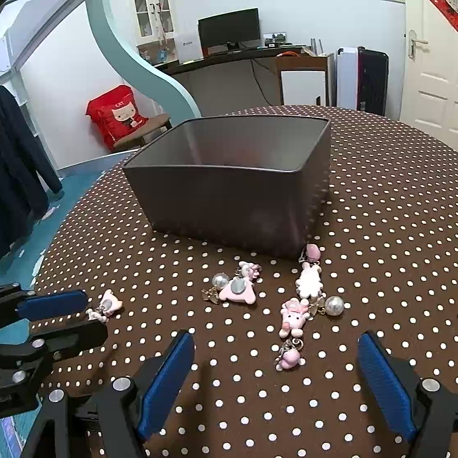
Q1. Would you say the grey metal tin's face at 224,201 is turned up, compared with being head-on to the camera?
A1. No

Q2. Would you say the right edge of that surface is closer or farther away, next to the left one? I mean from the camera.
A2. Closer

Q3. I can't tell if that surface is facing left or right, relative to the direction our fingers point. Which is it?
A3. Left

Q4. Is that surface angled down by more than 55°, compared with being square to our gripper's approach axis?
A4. No

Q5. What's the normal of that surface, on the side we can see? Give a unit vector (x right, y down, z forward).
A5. (-0.45, 0.67, -0.59)

